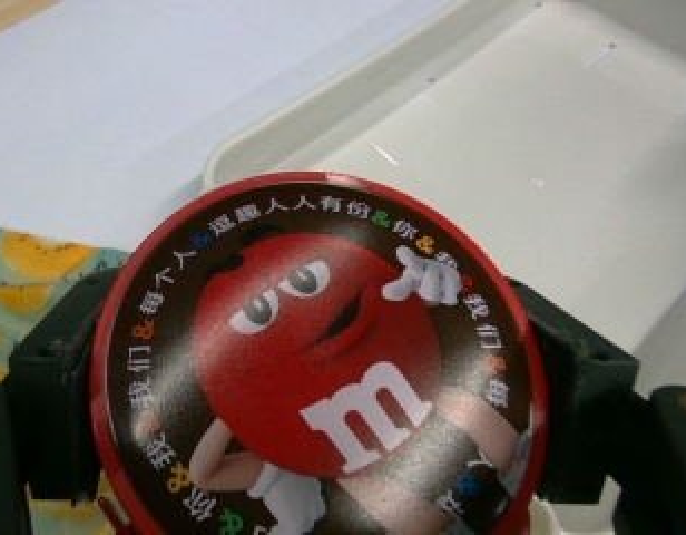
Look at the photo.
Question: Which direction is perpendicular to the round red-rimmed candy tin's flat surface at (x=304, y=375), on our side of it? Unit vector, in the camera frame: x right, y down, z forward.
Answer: (0.21, -0.37, -0.91)

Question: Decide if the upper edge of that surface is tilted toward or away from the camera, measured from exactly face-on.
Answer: Away.

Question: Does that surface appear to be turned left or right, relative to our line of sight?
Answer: Right.

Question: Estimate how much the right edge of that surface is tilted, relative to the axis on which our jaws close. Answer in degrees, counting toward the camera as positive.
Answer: -2

